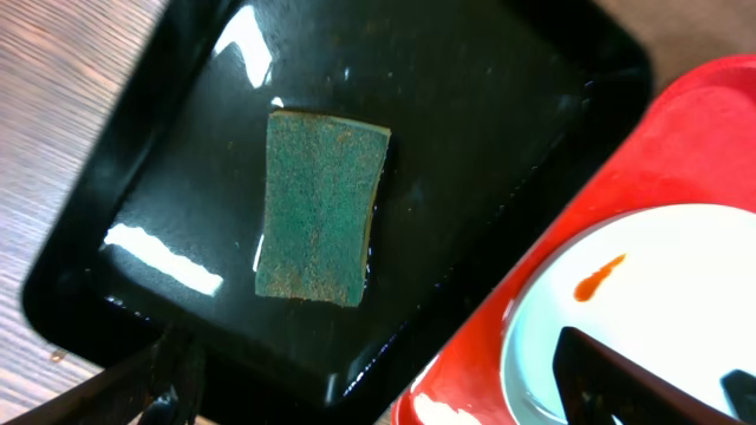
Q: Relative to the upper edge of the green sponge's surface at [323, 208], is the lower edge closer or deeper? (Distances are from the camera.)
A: deeper
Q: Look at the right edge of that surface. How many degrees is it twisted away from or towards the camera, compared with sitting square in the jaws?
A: away from the camera by 2°
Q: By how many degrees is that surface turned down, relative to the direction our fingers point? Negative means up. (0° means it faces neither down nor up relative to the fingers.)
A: -8
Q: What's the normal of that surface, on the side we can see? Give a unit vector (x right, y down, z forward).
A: [0.02, 0.31, -0.95]
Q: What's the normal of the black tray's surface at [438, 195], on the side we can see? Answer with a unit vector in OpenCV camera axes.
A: [0.04, 0.29, -0.96]
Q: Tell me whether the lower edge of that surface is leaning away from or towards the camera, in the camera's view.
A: away from the camera
